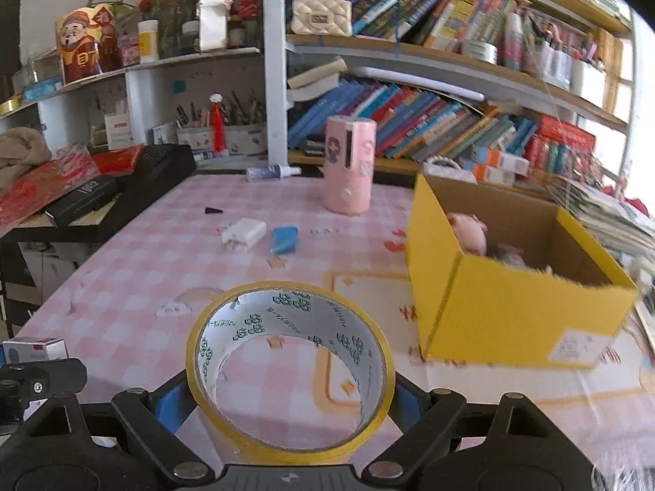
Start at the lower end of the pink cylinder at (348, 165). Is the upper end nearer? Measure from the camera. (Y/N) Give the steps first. Ends: upper (348, 116); lower (346, 214)
Axis, lower to upper (right, down, forward): (0.02, -0.88, -0.47)
Result: Y
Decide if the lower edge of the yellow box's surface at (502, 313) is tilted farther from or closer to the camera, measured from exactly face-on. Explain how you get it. Normal (right, down, forward): (-0.11, 0.50, -0.86)
Result: farther
